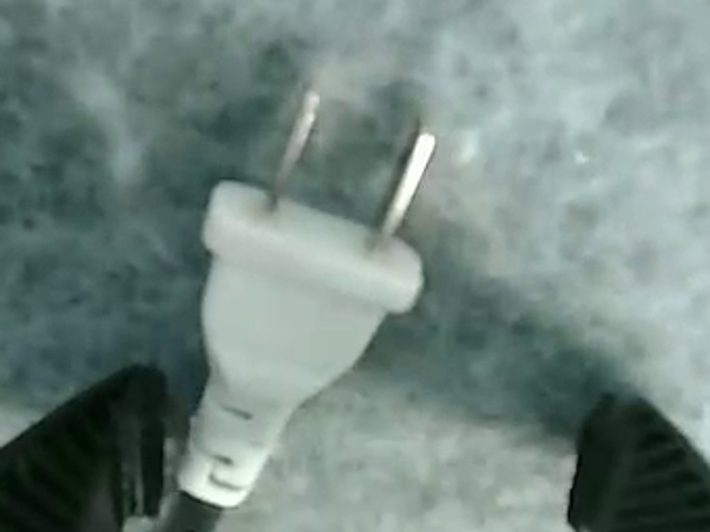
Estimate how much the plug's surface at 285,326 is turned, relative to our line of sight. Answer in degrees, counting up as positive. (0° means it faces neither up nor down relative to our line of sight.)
-29
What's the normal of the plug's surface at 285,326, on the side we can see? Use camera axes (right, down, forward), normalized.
(0.04, 0.43, -0.90)
